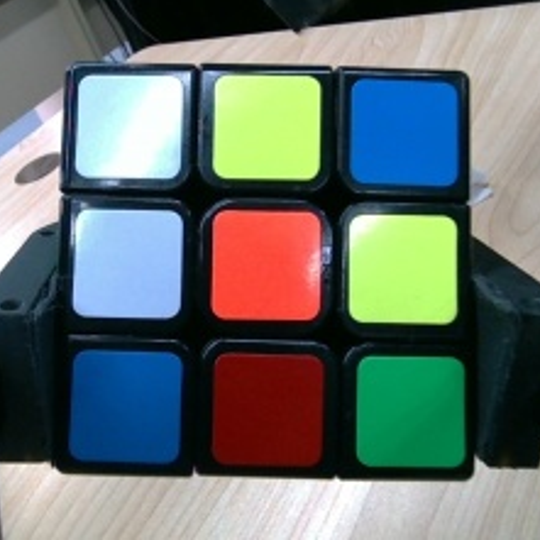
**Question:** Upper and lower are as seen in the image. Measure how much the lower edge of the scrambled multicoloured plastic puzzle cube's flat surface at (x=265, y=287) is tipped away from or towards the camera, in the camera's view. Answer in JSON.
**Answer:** {"direction": "none", "degrees": 0}

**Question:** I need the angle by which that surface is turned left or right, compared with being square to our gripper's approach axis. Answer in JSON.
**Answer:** {"direction": "left", "degrees": 3}

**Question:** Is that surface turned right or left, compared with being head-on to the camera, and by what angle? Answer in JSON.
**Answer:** {"direction": "right", "degrees": 6}

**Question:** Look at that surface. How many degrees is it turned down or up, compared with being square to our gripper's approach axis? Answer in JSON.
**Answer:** {"direction": "up", "degrees": 22}

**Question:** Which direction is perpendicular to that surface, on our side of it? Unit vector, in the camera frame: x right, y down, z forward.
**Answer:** (0.11, -0.04, -0.99)

